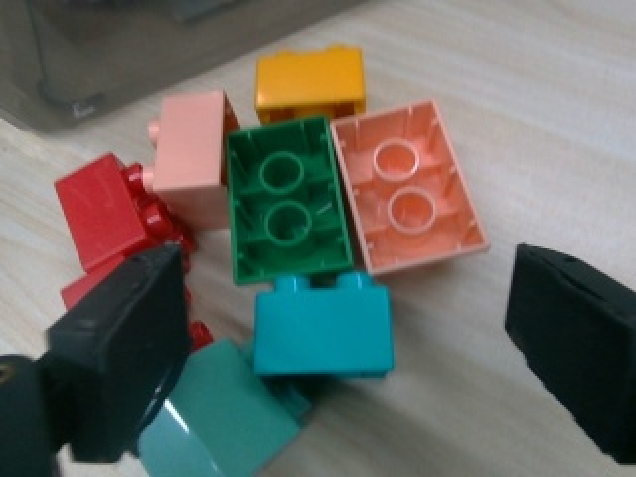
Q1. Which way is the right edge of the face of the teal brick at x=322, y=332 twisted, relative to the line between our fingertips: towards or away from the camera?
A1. Towards

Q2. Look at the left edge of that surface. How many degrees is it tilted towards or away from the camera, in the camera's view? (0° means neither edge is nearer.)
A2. Away by 6 degrees

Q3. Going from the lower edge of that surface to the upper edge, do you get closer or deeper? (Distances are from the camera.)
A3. Deeper

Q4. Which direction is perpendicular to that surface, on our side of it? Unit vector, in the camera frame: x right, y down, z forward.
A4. (-0.12, -0.37, -0.92)

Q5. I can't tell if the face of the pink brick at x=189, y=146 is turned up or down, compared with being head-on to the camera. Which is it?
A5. Up

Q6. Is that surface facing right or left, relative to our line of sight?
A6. Left

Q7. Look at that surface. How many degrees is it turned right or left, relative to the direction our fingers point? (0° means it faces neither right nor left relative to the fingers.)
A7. Left by 8 degrees

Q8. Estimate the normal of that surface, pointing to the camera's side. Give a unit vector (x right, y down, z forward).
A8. (-0.09, -0.33, -0.94)

